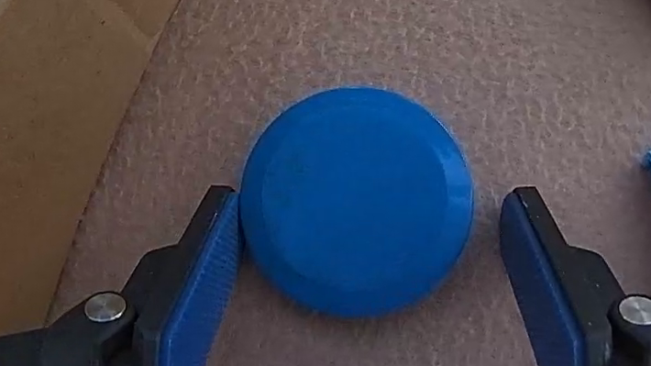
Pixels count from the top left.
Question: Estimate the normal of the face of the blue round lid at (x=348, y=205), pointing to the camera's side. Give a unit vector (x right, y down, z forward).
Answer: [-0.12, -0.09, -0.99]

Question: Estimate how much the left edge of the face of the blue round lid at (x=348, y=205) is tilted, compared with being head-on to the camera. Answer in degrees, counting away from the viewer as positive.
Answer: 5

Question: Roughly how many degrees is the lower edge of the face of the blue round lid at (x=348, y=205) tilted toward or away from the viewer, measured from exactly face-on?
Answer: 3 degrees toward

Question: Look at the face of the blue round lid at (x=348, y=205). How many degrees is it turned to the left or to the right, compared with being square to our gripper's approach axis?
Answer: 3 degrees left

